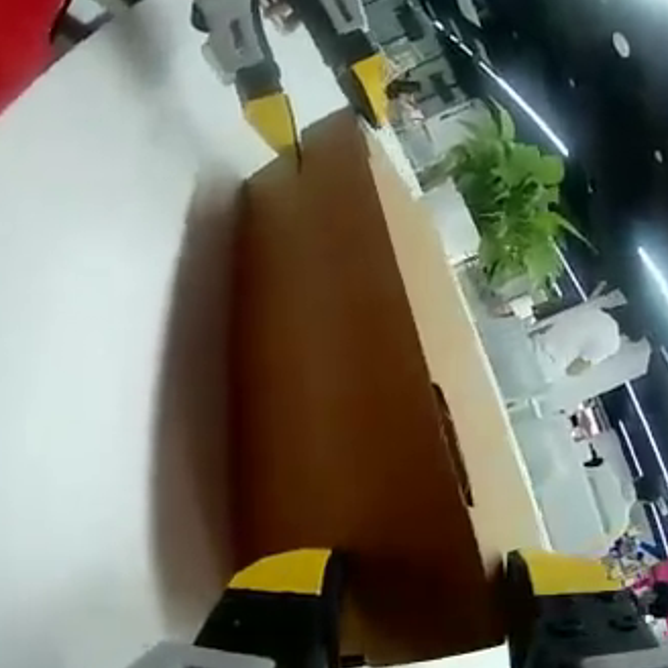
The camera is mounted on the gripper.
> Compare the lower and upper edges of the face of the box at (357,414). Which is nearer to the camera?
Lower
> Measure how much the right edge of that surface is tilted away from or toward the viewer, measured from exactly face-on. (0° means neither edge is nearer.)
35° toward
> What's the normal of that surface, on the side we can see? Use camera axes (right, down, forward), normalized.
(-0.59, -0.44, -0.68)
